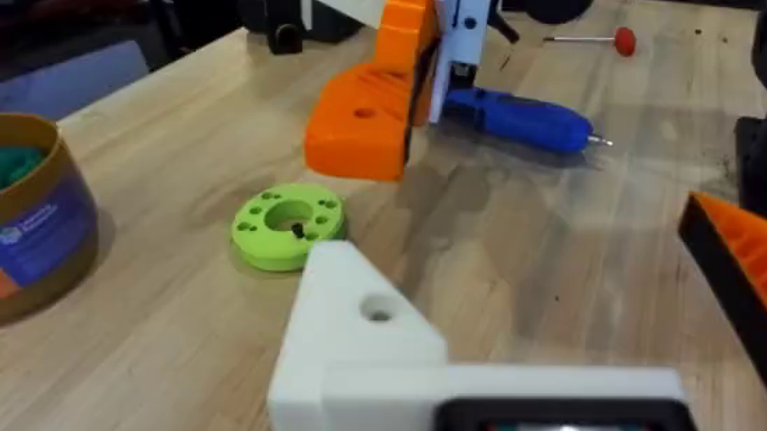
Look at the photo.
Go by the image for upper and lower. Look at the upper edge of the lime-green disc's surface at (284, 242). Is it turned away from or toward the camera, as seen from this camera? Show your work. Normal (right, down, forward): [-0.10, -0.74, -0.66]
Result: Away from the camera.
